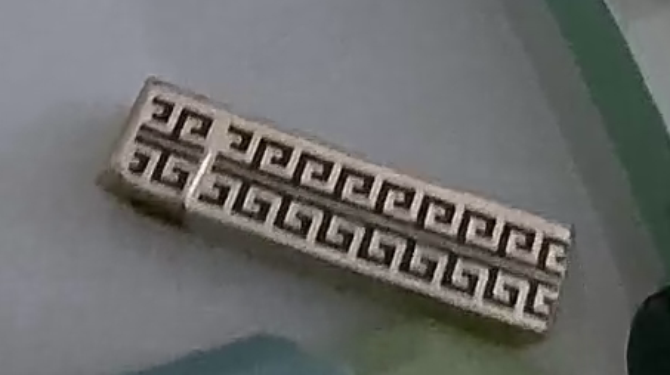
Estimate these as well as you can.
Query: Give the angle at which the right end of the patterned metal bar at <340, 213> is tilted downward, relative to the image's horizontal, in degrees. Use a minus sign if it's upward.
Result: 19
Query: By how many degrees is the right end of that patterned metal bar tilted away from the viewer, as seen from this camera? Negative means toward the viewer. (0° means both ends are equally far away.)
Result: -1
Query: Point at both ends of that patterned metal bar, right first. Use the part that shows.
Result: <563, 285> and <118, 134>
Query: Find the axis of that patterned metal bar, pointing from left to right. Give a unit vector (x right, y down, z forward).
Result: (0.95, 0.32, -0.03)
